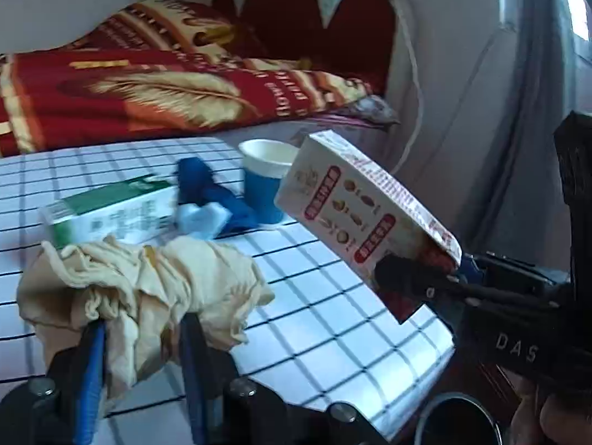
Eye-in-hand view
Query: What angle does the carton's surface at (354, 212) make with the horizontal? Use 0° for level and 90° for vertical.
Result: 89°
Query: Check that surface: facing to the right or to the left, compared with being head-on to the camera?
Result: left
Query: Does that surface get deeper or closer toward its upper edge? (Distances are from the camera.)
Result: closer
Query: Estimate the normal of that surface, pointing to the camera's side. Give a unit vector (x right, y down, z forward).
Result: [-0.47, 0.34, -0.82]
